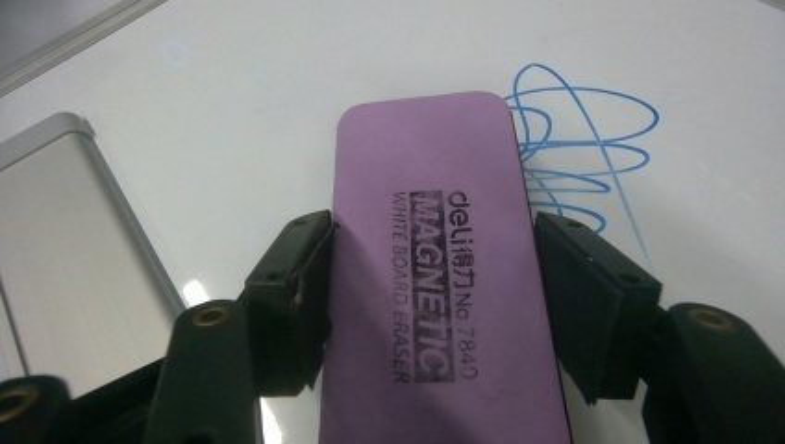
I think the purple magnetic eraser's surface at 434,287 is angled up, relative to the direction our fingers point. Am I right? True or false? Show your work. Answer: Normal (right, down, forward): (-0.10, -0.35, -0.93)
Fingers: (-0.01, -0.31, 0.95)
Result: true
